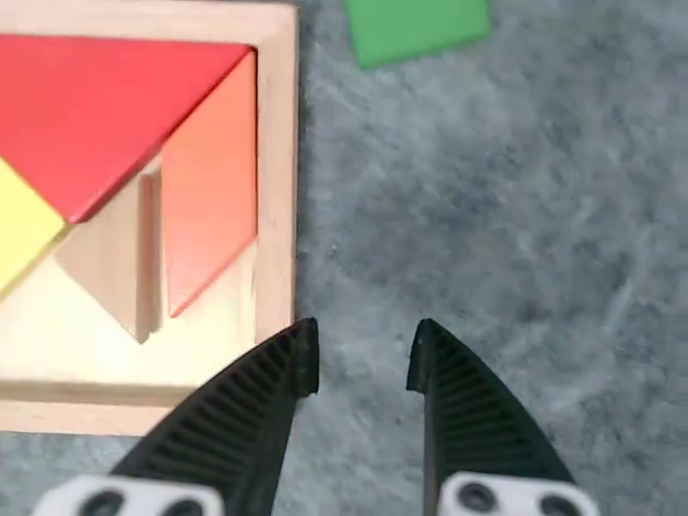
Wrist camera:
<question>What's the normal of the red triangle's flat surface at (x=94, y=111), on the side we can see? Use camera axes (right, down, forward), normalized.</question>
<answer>(-0.02, 0.12, -0.99)</answer>
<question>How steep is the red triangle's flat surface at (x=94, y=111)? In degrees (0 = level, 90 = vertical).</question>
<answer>2°</answer>
